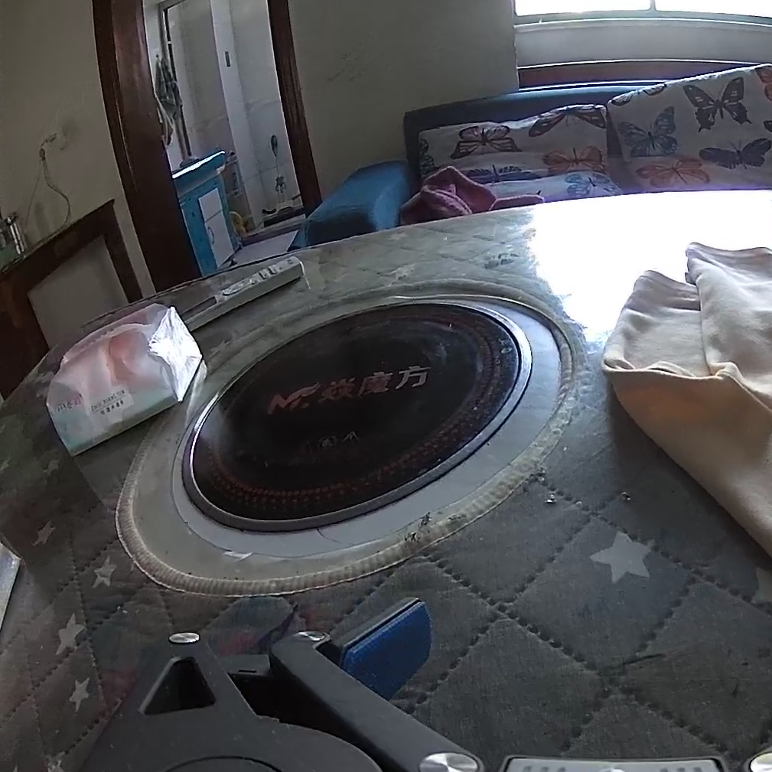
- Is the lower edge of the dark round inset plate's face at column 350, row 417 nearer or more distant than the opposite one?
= Nearer.
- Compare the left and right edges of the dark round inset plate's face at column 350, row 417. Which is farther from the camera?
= Left.
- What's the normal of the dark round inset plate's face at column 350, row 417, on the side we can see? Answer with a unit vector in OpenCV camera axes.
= (-0.28, -0.82, -0.50)
